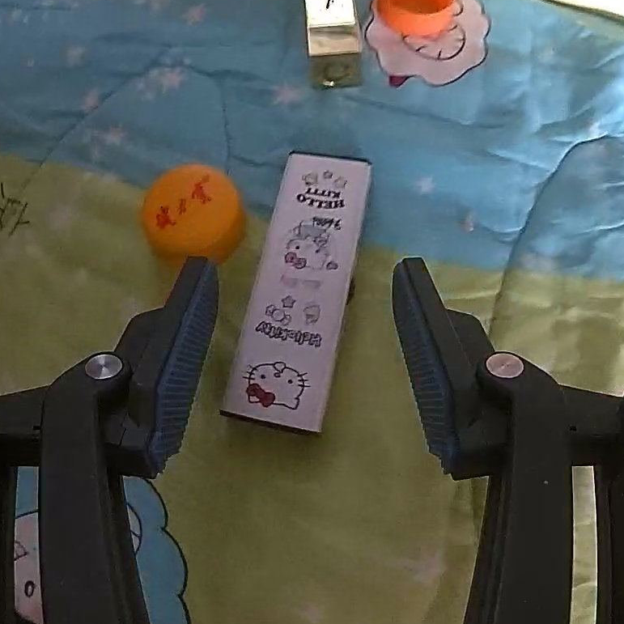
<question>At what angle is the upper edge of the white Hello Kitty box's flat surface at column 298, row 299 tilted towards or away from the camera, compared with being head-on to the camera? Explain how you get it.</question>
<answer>Normal (right, down, forward): x=-0.06, y=-0.24, z=-0.97
Result: 15° away from the camera</answer>
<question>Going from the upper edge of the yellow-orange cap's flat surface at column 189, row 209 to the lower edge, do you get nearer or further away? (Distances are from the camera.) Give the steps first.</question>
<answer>Normal (right, down, forward): x=-0.03, y=-0.21, z=-0.98
Result: nearer</answer>
